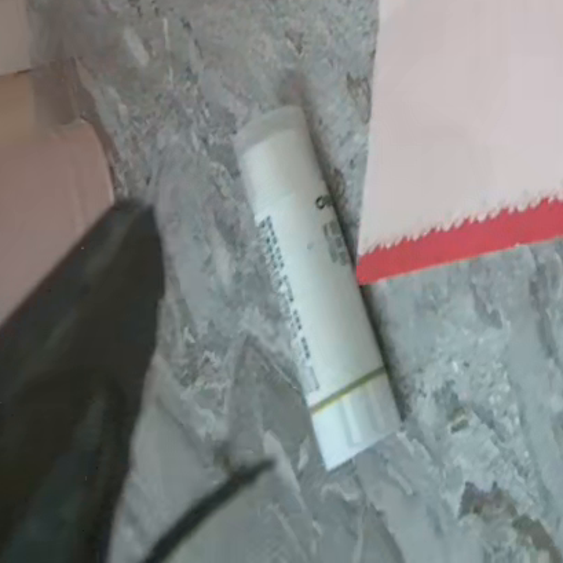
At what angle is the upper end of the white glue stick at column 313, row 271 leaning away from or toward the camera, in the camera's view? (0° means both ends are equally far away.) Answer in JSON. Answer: {"direction": "away", "degrees": 7}
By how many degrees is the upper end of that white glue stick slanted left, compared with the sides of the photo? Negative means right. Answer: 17
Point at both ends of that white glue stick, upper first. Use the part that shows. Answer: column 265, row 114 and column 366, row 449
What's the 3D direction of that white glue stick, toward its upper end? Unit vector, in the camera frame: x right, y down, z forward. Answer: (-0.36, -0.92, 0.12)
